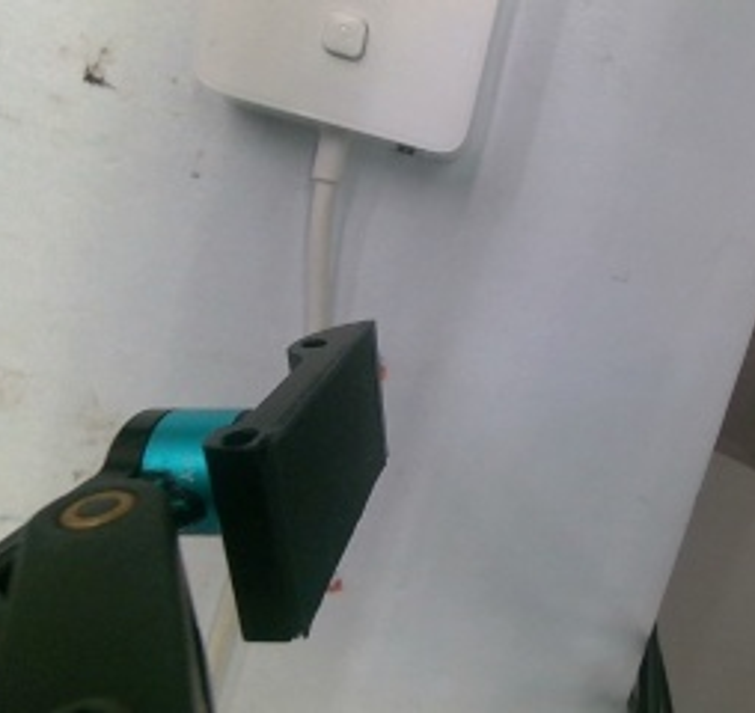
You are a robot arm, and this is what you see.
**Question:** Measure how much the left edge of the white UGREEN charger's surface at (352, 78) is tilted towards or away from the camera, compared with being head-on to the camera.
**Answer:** away from the camera by 7 degrees

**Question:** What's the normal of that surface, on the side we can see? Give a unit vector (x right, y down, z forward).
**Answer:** [-0.10, 0.20, -0.97]

